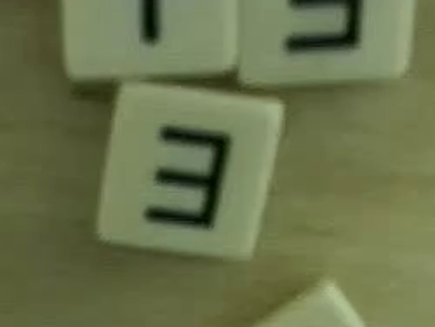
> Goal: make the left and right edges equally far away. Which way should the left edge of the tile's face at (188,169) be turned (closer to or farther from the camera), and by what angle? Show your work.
Normal (right, down, forward): (0.10, 0.28, -0.95)
Result: turn it 5° farther from the camera
